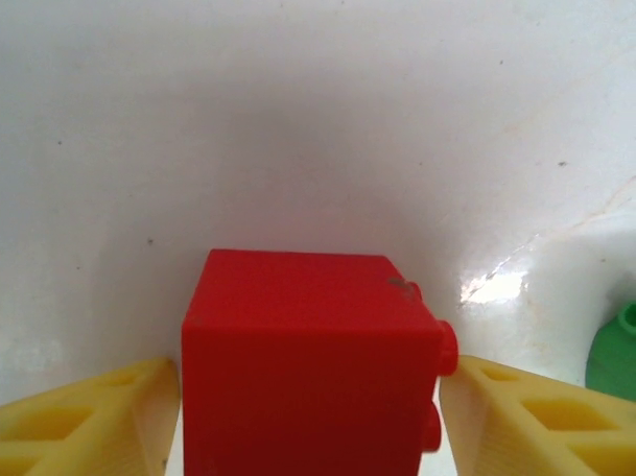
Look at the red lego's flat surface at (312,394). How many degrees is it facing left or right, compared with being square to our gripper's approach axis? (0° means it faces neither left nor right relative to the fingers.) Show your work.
Normal (right, down, forward): [0.11, 0.30, -0.95]
Fingers: [-0.03, -0.46, 0.89]
Result: 5° right

